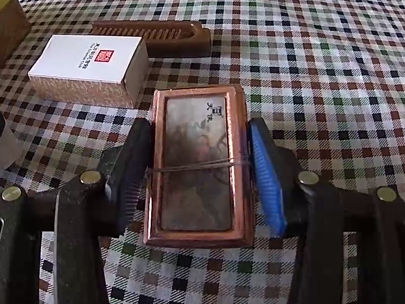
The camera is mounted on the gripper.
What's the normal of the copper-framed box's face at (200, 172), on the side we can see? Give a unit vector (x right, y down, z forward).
[-0.14, -0.26, -0.96]

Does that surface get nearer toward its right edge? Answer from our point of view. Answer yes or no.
Yes.

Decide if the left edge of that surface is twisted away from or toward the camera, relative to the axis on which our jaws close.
Away.

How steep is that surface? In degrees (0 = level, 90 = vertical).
10°.

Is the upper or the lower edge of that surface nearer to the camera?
Lower.

